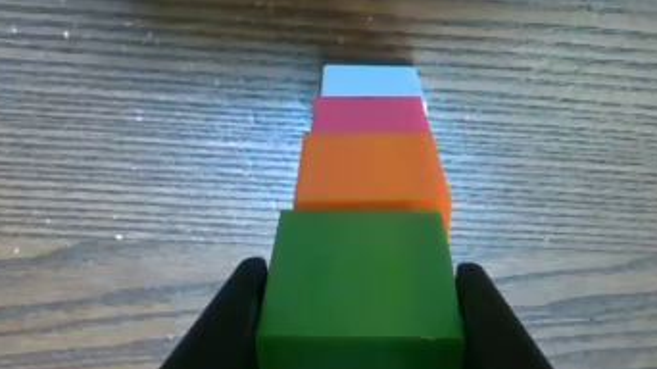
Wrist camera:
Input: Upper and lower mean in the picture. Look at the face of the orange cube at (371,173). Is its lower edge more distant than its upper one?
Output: no
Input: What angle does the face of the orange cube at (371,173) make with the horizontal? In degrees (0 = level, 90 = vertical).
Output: 87 degrees
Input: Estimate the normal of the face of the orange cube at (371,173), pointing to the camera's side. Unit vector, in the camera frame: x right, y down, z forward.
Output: x=-0.03, y=-0.85, z=-0.53
